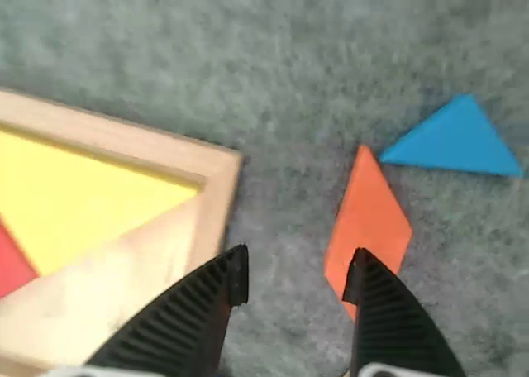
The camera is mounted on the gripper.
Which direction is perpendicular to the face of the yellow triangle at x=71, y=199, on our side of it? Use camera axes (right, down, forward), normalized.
(-0.03, 0.17, -0.99)
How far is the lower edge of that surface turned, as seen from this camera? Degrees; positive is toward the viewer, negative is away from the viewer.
-13
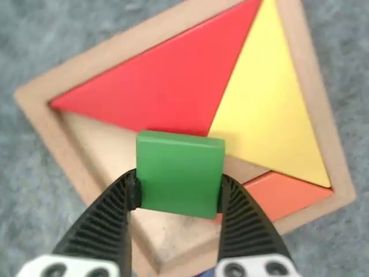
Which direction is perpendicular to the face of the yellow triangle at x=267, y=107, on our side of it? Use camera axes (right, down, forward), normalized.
(0.10, 0.25, -0.96)
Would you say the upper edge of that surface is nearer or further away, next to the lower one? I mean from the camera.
Nearer
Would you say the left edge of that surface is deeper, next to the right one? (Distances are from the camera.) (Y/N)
N
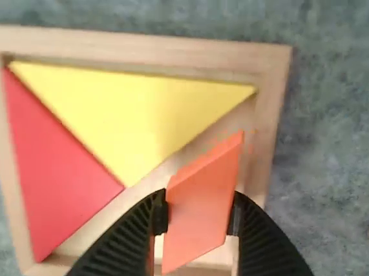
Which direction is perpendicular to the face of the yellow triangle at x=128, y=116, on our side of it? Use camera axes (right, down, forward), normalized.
(-0.15, 0.30, -0.94)
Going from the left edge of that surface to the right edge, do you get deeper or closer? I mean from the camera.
Closer
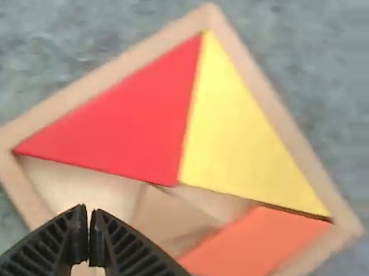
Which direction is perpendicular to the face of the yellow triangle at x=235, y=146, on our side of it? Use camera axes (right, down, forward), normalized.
(0.31, -0.15, -0.94)
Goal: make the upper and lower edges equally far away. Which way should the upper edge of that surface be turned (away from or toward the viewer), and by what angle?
Turn it 8° toward the viewer
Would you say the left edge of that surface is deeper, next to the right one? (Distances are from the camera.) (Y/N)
N
